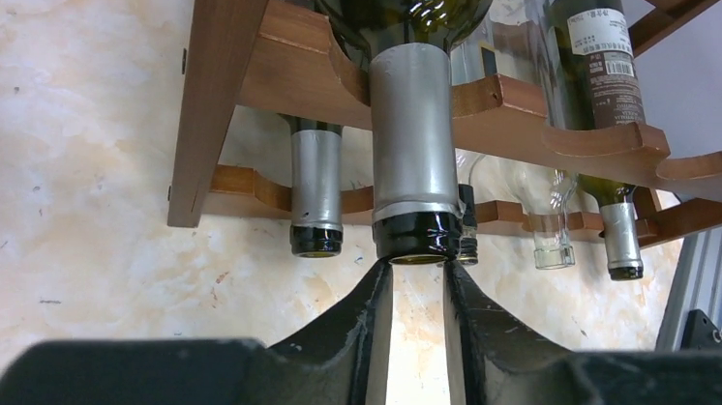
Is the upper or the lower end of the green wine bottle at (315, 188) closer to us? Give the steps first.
Ends: lower (316, 257); upper (315, 117)
Axis, upper to lower (right, down, forward): x=0.03, y=0.96, z=-0.27
Result: lower
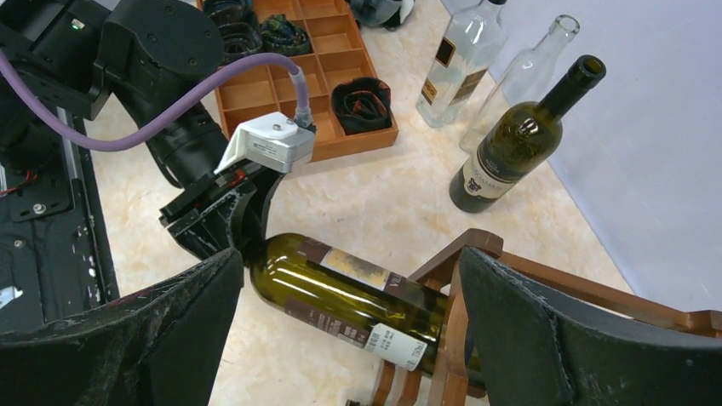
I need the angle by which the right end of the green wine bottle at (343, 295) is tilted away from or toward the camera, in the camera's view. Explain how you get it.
Ends: right (443, 343); left (247, 249)
Axis, left to right (right, down, forward): x=0.90, y=0.39, z=-0.16
Result: 6 degrees toward
